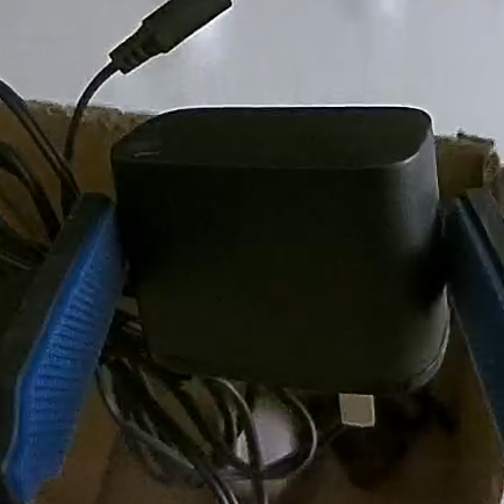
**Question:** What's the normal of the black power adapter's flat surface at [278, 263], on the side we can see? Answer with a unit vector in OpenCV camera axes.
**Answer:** [-0.30, 0.47, -0.83]

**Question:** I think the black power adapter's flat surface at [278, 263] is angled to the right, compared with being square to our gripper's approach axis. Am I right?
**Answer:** no

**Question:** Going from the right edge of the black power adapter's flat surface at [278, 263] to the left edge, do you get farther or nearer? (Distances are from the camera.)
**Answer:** farther

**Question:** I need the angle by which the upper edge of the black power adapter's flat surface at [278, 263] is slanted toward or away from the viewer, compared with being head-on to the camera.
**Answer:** toward by 30°

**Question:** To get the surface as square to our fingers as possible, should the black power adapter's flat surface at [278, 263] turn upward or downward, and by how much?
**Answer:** turn it down by 4°

